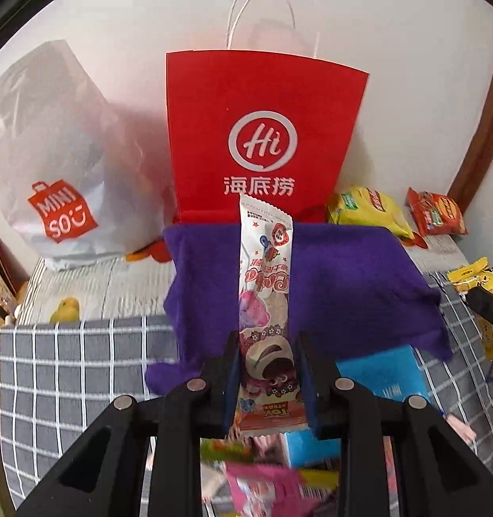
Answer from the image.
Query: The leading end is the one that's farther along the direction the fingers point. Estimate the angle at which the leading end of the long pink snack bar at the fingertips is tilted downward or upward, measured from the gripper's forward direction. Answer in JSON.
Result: {"direction": "up", "degrees": 54}
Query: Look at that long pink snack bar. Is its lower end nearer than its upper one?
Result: yep
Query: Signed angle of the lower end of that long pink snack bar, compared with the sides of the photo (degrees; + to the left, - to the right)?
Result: -2
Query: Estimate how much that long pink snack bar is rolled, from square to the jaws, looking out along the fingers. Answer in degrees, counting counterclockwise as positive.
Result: 3
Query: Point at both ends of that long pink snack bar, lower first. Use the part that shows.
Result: (271, 434) and (261, 193)
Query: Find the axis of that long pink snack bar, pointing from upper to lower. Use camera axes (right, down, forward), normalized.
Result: [0.01, 0.90, -0.43]
